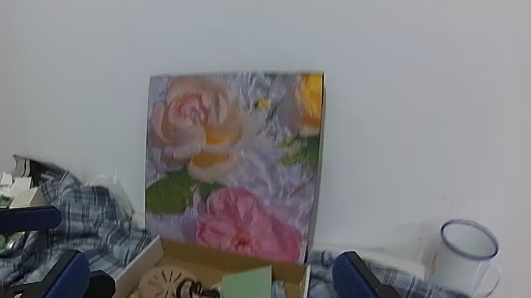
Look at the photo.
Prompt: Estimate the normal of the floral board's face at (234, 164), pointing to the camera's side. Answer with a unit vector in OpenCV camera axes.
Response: (-0.26, 0.04, -0.96)

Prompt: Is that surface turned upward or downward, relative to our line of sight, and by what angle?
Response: downward by 5 degrees

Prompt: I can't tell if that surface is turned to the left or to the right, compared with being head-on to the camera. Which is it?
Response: to the left

